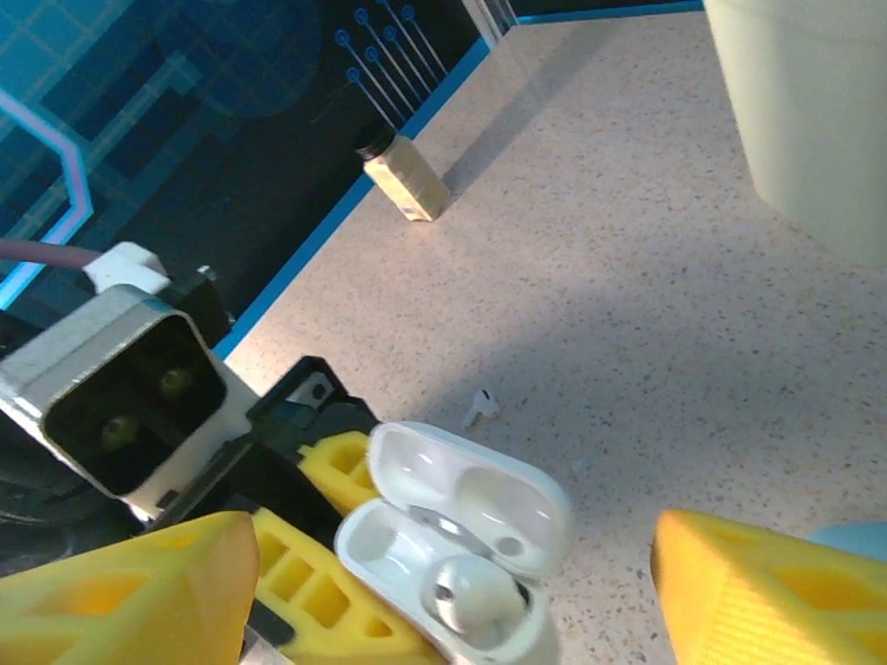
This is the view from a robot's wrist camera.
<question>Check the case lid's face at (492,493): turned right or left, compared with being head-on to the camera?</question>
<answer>Left.</answer>
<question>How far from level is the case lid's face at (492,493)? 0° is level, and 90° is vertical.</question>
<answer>38 degrees.</answer>
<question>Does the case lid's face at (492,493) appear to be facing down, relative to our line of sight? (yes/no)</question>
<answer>Yes.</answer>
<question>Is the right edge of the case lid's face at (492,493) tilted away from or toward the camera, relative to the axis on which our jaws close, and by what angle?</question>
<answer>Toward by 43 degrees.</answer>
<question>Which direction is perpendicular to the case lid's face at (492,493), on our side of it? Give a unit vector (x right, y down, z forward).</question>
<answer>(-0.69, 0.11, -0.71)</answer>
